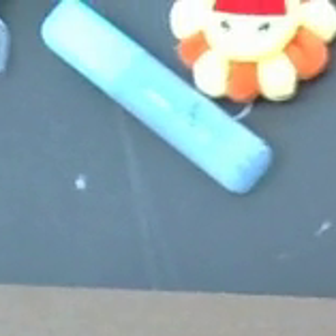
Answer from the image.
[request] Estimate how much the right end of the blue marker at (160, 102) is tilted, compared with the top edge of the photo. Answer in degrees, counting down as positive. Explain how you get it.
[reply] Ends: right (260, 178); left (47, 16)
Result: 37
